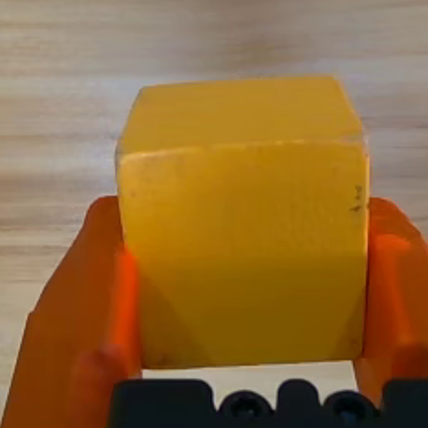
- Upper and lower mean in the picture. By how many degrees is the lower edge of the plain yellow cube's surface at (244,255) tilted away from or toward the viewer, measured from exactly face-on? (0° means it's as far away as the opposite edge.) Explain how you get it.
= Normal (right, down, forward): [-0.03, 0.42, -0.91]
Result: 28° away
